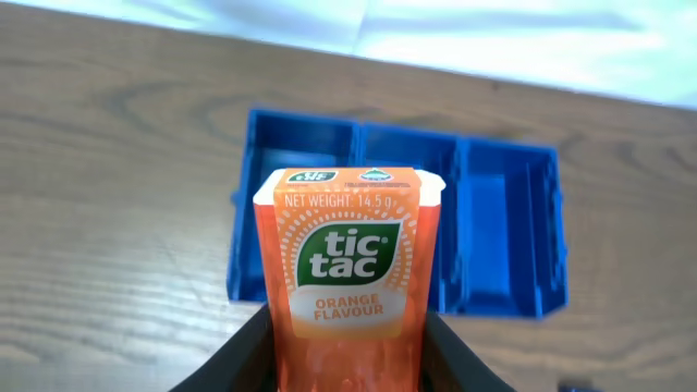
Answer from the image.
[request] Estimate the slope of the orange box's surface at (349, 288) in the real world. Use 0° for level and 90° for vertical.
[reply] 30 degrees
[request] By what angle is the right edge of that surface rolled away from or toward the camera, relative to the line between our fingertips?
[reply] 3 degrees away
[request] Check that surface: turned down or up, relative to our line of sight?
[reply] down
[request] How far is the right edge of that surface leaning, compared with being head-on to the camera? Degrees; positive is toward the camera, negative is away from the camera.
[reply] 0
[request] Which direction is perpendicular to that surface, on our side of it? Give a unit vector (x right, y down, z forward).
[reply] [0.01, 0.26, -0.97]
